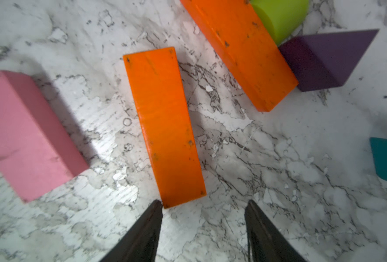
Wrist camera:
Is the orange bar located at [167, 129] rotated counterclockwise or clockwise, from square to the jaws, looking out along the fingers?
Counterclockwise

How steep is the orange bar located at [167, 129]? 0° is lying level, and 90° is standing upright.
0 degrees

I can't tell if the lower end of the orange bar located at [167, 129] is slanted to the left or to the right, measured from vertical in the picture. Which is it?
To the right

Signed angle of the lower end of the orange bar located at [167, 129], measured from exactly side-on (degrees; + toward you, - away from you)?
-7

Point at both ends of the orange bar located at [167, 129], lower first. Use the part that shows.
[185, 203] and [147, 50]

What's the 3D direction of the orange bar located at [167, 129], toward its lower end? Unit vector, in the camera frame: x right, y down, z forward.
x=0.23, y=0.96, z=0.14

